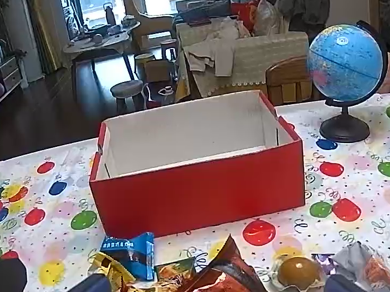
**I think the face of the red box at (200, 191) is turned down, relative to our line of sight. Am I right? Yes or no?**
yes

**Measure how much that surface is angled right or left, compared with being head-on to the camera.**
right by 9°

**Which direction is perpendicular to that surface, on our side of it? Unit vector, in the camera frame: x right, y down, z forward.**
x=0.12, y=0.49, z=-0.86

